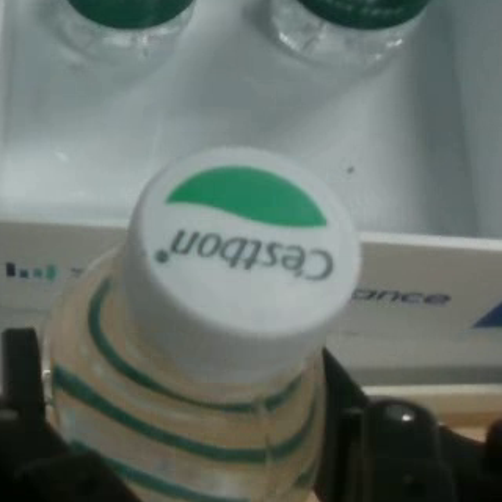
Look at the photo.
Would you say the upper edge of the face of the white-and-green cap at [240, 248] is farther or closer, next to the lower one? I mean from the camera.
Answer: farther
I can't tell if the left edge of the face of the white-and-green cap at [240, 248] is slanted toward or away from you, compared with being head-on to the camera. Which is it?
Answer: toward
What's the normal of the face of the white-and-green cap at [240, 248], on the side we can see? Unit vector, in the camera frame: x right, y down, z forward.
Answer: (0.21, -0.59, -0.78)
